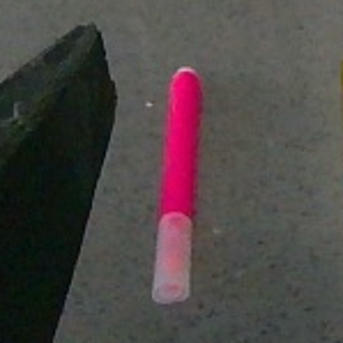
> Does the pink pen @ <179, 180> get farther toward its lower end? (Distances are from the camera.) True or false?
false
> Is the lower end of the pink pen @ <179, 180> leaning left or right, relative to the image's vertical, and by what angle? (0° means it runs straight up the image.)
4° left
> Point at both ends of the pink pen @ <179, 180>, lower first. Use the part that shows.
<170, 302> and <188, 67>
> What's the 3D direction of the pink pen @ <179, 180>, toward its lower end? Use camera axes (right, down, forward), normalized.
(-0.04, 0.77, -0.63)
